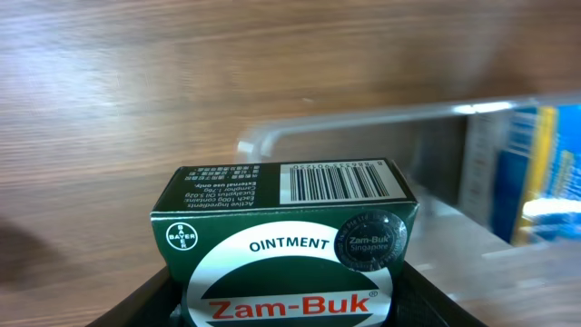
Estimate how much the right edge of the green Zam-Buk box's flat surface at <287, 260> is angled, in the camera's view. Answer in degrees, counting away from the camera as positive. 1
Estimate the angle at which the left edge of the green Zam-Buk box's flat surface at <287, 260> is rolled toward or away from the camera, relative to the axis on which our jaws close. 2° toward
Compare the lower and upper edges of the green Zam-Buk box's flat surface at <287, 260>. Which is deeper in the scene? Lower
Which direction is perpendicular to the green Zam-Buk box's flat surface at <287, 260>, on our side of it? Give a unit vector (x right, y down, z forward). x=0.02, y=0.36, z=-0.93
